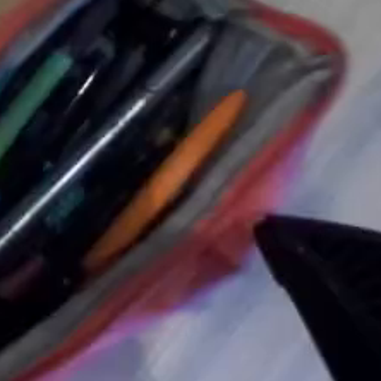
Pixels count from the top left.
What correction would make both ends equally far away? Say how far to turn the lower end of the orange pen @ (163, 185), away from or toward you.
0 deg
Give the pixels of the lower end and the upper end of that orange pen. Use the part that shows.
(87, 271) and (244, 93)
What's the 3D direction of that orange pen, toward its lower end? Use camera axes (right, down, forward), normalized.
(-0.64, 0.76, -0.02)
